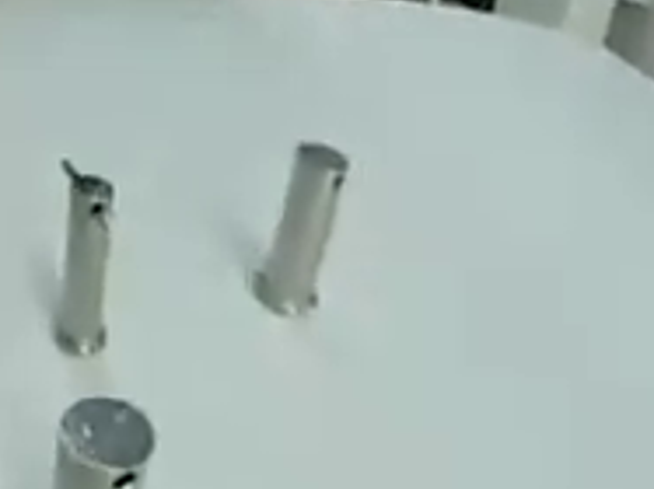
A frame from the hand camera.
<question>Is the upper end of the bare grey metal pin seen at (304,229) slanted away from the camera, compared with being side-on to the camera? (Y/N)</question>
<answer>N</answer>
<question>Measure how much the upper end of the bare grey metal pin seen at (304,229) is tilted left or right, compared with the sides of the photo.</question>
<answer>16 degrees right</answer>
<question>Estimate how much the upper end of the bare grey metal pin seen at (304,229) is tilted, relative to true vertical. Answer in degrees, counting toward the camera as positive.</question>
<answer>0</answer>
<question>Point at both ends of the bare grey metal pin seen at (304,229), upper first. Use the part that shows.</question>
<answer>(327,146) and (278,312)</answer>
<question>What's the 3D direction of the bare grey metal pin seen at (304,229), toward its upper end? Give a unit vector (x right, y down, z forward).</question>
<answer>(0.29, -0.81, -0.52)</answer>
